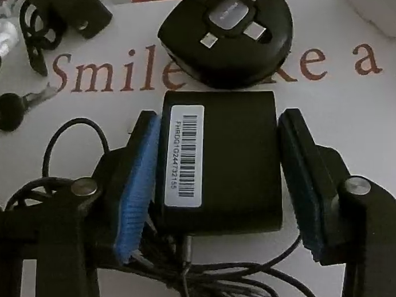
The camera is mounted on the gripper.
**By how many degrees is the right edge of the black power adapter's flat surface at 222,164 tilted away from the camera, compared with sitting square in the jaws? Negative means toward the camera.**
0

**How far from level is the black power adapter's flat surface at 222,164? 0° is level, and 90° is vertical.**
12°

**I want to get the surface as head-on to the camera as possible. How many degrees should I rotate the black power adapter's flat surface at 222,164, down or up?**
Turn it down by 20°

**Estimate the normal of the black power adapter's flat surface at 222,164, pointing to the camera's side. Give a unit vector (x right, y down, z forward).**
[-0.04, -0.38, -0.92]

